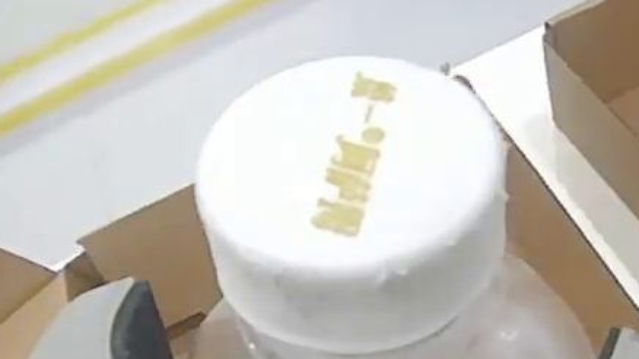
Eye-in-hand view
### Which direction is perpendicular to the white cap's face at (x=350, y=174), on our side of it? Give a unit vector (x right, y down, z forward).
(-0.11, -0.65, -0.75)

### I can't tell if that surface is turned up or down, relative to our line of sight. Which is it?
up

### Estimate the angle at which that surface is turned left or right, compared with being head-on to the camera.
left by 6 degrees

